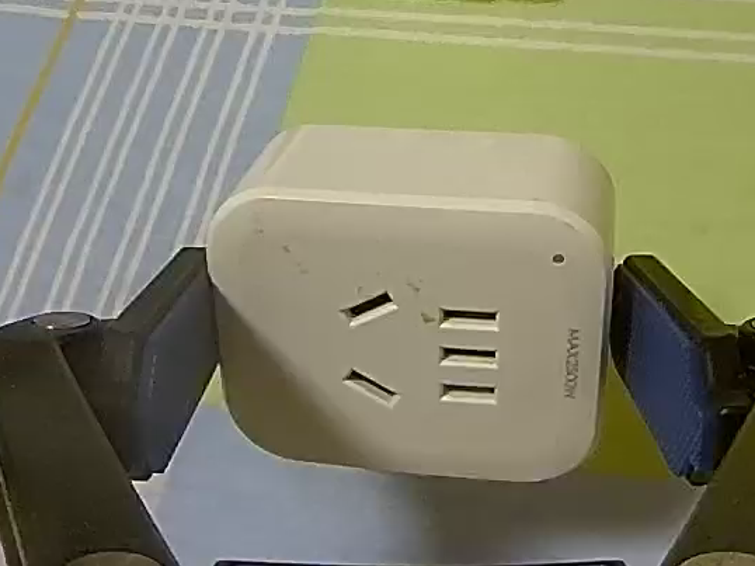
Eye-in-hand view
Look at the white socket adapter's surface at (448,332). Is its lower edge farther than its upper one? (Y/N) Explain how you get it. Normal (right, down, forward): x=-0.19, y=0.49, z=-0.85
Result: Y
